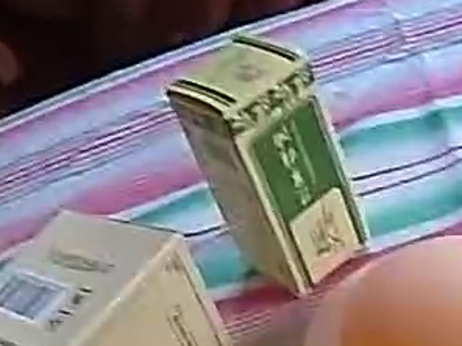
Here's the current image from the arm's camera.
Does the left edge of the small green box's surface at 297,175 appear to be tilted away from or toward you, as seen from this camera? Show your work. Normal (right, down, forward): [0.55, 0.28, -0.79]
Result: Toward.
